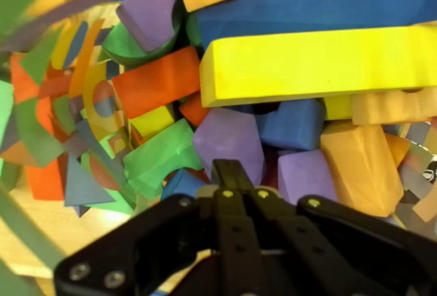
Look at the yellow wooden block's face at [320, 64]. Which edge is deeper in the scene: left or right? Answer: The right edge
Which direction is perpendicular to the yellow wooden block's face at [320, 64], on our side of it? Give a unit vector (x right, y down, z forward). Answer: [0.14, -0.01, -0.99]
